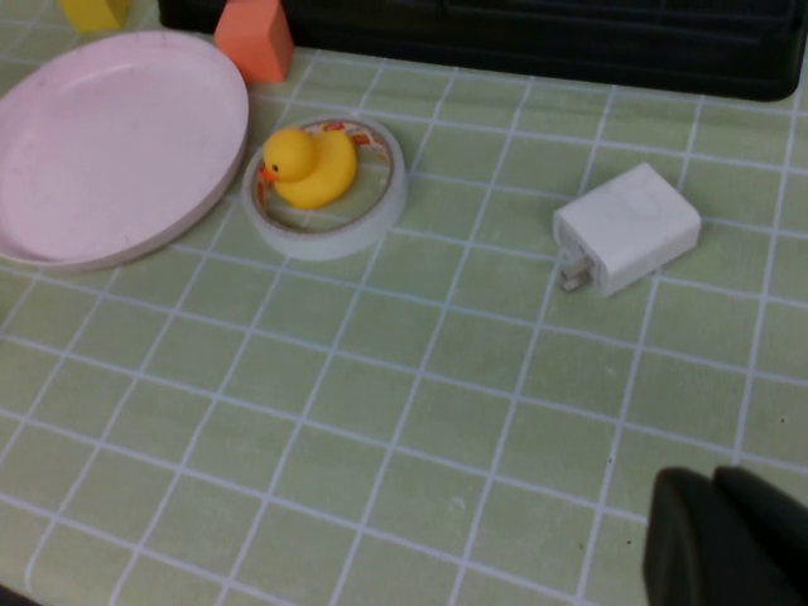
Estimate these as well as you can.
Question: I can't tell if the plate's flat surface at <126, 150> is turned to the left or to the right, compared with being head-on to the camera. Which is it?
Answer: Left.

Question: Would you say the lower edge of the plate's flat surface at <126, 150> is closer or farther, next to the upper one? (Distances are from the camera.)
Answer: Closer.

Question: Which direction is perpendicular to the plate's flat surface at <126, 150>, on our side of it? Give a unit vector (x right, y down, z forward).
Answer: [-0.18, -0.50, -0.85]

